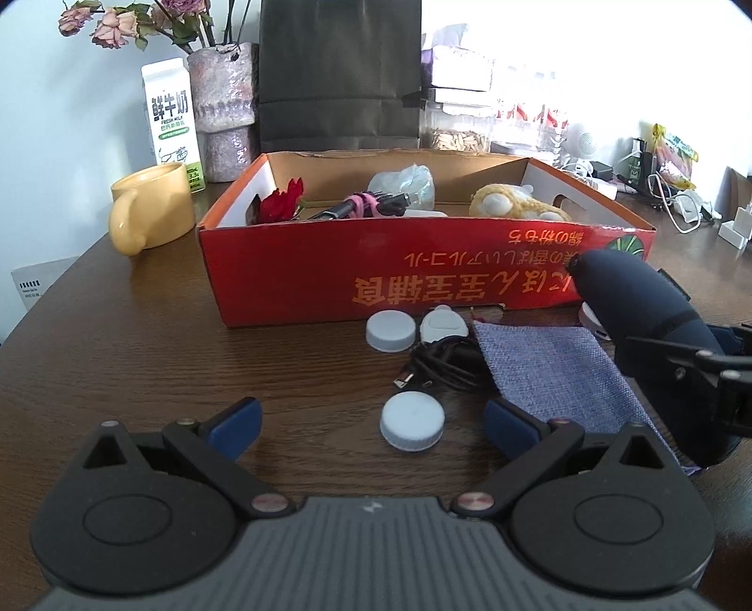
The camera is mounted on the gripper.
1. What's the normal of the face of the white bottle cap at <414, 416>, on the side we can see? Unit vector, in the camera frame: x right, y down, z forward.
[0.00, -0.80, -0.60]
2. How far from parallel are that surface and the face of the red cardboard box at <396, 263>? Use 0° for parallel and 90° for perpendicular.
88°
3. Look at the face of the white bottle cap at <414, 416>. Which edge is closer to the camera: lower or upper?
the lower edge
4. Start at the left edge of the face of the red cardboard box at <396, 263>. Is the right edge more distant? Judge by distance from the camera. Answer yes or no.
yes
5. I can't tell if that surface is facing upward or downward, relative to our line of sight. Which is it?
downward
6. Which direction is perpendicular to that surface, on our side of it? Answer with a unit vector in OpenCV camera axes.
[0.12, 0.62, -0.78]
